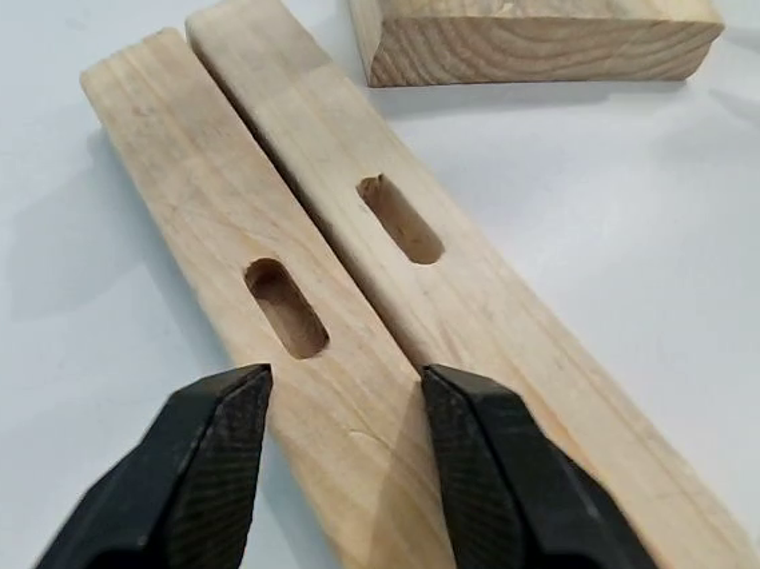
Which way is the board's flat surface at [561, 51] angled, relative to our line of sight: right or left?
right

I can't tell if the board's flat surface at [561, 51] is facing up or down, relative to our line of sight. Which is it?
down

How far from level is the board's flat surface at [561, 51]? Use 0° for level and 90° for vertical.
85 degrees

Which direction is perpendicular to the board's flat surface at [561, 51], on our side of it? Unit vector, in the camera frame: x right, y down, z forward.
x=0.16, y=0.81, z=-0.56

